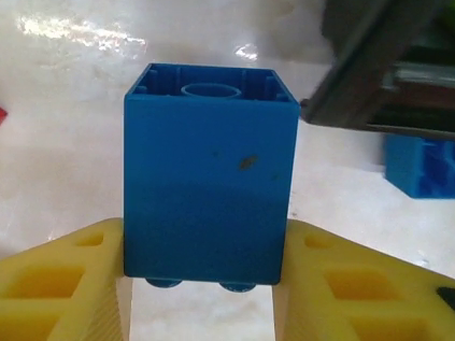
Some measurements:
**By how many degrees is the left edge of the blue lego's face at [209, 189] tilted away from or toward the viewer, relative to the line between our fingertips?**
Away by 2°.

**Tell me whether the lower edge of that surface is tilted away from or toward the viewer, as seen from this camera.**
Away.

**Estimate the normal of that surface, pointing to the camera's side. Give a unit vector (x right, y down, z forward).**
(0.02, 0.37, -0.93)

